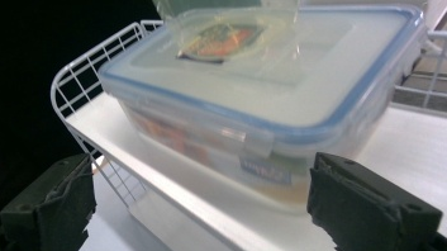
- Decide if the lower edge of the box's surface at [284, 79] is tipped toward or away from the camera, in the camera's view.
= toward the camera
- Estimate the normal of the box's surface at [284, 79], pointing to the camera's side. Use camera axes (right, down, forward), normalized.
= (-0.18, -0.74, -0.65)
